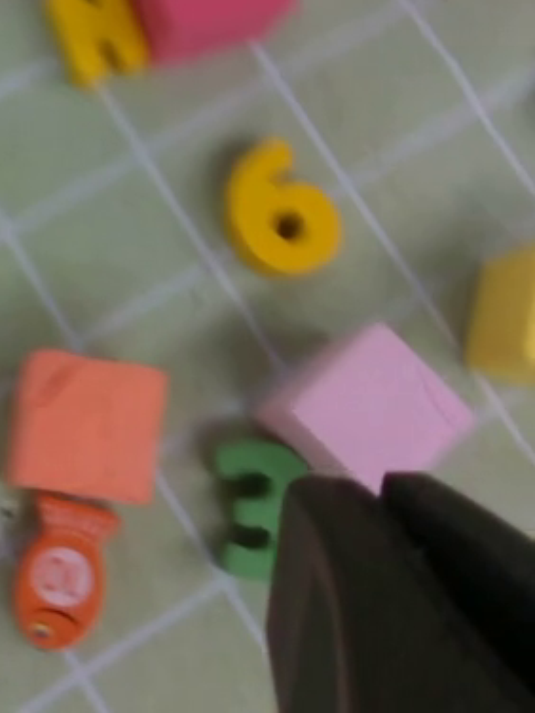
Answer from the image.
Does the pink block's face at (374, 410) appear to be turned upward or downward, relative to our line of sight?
up

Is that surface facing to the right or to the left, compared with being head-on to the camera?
right

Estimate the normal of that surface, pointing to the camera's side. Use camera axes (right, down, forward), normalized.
(0.29, -0.18, -0.94)

